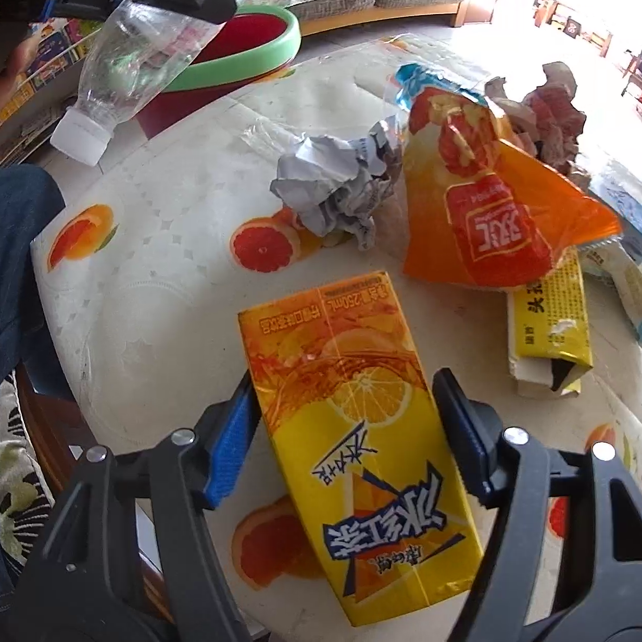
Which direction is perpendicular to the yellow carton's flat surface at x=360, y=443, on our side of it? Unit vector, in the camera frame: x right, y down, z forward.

(-0.15, -0.35, -0.92)

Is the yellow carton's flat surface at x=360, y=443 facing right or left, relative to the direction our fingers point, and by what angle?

5° left.

